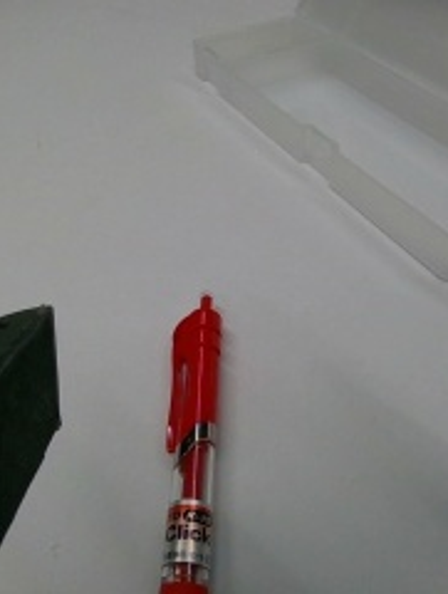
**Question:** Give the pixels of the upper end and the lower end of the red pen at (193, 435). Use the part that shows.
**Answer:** (199, 295) and (186, 593)

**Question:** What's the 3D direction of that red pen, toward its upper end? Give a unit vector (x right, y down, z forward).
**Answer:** (0.00, -0.73, 0.68)

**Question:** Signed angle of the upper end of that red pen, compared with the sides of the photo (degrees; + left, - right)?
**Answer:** -2

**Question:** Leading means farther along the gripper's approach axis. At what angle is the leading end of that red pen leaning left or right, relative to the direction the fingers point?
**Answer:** 2° right

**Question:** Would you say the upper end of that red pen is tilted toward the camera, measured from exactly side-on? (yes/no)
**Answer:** no

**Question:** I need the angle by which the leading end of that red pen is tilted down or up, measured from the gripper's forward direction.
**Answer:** 30° up

